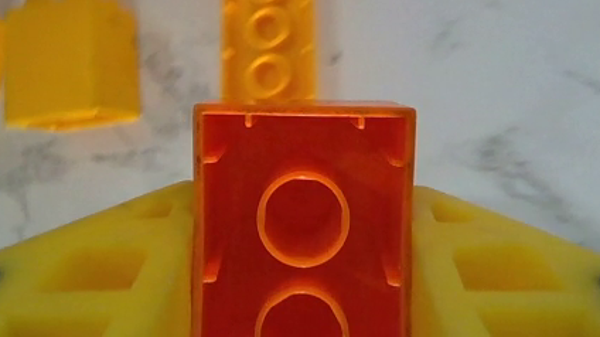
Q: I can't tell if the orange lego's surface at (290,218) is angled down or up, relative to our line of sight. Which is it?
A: down
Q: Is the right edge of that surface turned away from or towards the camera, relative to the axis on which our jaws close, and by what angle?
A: 3° towards
